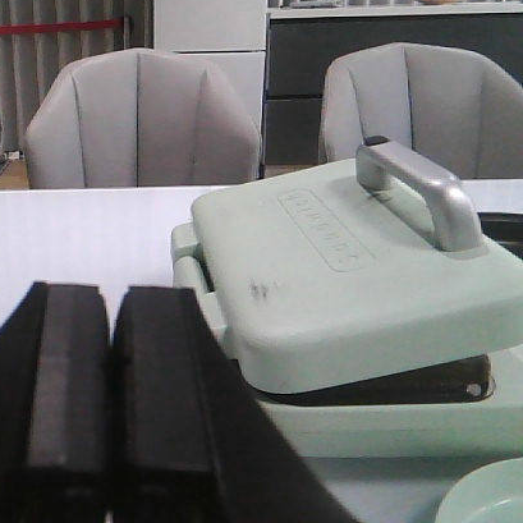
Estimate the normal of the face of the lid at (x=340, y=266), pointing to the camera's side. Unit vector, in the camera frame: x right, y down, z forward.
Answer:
(-0.18, -0.86, -0.48)
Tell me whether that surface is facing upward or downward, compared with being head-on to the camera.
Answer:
upward
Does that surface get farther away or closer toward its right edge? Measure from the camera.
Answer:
closer
